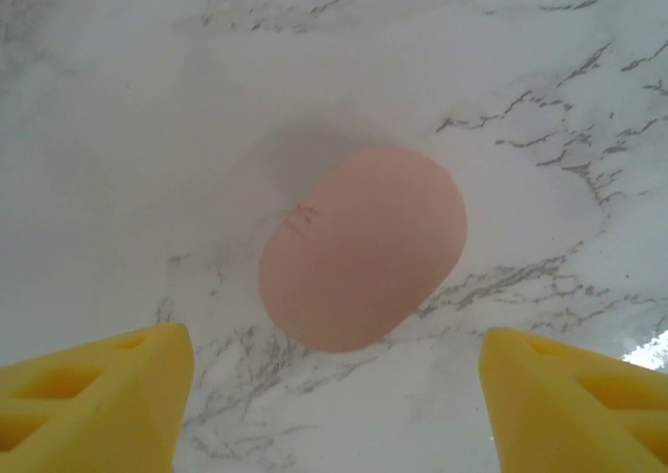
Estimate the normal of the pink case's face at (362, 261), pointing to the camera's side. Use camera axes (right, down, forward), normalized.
x=-0.14, y=0.22, z=-0.97
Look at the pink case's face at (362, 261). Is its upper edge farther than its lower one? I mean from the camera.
No
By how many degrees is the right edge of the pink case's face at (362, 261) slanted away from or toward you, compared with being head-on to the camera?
Toward by 4°
